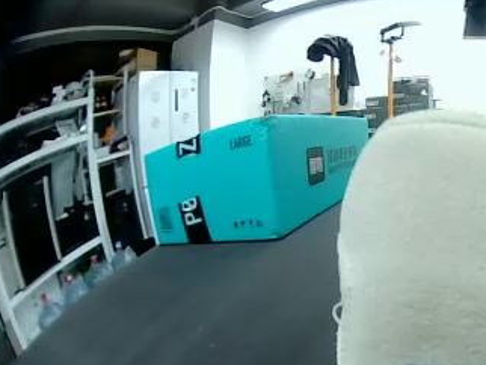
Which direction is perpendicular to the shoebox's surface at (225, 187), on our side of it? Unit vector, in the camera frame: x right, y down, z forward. x=-0.60, y=0.19, z=-0.78
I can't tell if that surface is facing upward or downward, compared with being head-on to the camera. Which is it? Down
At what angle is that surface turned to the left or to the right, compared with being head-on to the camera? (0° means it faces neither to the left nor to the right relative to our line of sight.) 41 degrees left
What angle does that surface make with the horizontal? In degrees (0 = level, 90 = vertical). 89 degrees
